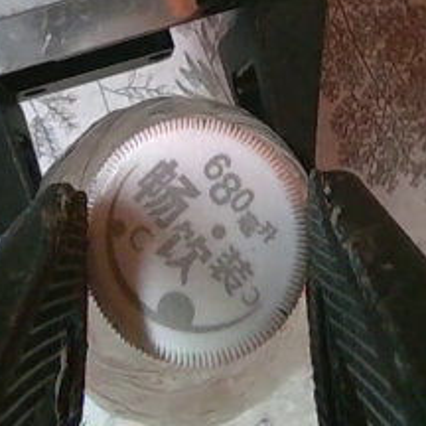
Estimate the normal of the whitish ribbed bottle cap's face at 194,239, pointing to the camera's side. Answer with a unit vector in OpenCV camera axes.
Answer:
[0.08, 0.19, -0.98]
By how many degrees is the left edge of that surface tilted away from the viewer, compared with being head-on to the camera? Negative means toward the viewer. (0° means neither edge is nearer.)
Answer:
-3
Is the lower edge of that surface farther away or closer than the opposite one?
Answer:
Farther away.
